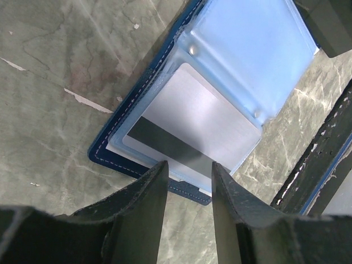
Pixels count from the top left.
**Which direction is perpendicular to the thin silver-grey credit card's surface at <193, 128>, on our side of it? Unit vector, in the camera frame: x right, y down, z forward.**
x=0.41, y=0.42, z=-0.81

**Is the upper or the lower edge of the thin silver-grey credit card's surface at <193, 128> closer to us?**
The upper edge.

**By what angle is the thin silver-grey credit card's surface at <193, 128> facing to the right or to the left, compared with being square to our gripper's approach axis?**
31 deg to the right.

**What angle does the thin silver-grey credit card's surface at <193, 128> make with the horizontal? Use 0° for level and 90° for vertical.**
4 deg.

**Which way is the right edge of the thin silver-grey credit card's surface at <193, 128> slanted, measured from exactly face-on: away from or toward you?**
Away from me.

